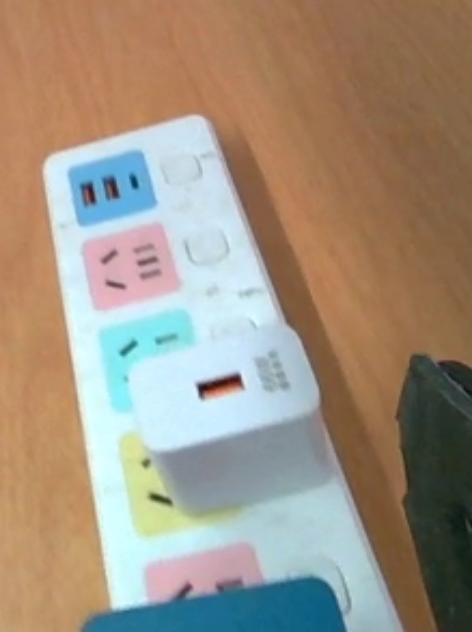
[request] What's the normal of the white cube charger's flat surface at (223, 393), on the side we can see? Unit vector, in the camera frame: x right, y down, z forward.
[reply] [-0.11, -0.48, -0.87]
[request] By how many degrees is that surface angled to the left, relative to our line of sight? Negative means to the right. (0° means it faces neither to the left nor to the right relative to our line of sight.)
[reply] 8
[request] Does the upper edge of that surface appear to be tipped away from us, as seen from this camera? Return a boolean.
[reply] True
